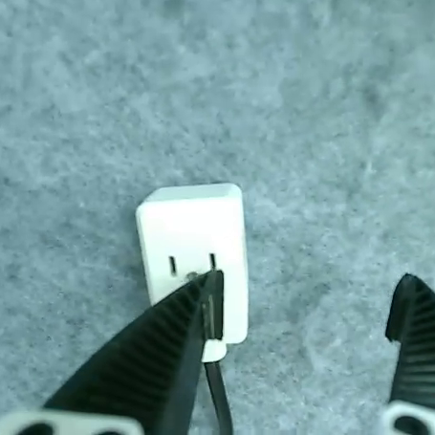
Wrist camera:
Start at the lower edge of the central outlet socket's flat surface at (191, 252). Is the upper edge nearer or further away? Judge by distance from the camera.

nearer

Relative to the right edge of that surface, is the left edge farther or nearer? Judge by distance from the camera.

farther

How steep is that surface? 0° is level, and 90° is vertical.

2 degrees

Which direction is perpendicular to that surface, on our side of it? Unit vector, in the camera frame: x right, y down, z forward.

[-0.08, 0.39, -0.92]

